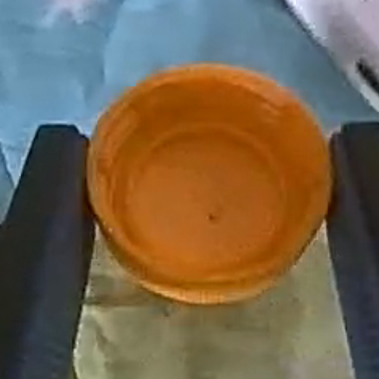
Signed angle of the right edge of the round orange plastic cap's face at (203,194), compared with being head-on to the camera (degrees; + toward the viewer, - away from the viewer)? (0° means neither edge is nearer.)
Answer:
-2
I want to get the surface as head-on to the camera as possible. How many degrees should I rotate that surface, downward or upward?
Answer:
turn it 7 degrees downward
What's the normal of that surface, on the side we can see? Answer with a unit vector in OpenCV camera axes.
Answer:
x=0.01, y=-0.13, z=-0.99
